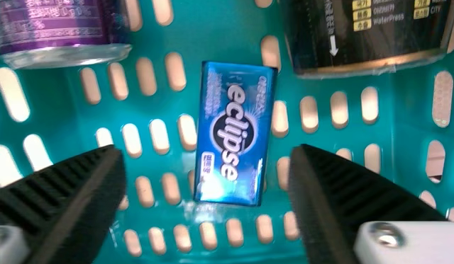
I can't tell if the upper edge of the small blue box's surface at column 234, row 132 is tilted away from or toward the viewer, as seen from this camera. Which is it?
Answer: toward the viewer
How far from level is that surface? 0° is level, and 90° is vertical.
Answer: 2 degrees
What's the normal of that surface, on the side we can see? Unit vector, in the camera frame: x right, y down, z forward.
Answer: [-0.03, 0.22, -0.98]
